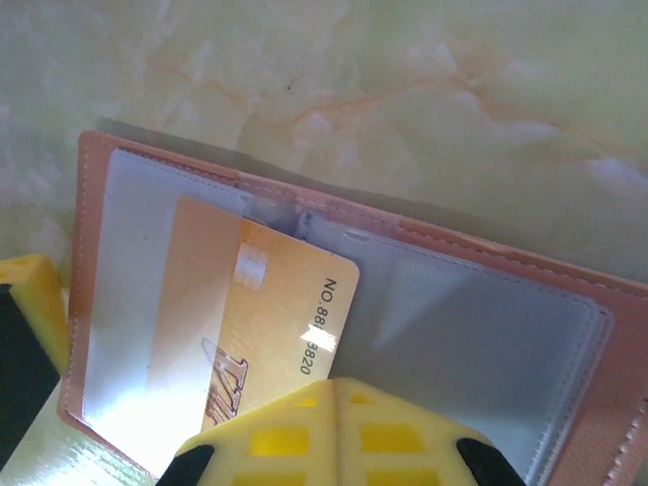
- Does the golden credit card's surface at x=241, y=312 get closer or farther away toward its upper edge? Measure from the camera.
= Closer
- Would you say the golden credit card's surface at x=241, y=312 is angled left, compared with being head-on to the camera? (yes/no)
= Yes
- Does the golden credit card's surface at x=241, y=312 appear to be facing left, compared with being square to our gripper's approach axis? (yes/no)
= Yes
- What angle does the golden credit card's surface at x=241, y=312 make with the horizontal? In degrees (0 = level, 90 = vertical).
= 0°
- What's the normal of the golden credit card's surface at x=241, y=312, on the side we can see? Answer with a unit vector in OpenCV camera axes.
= (-0.38, 0.11, -0.92)
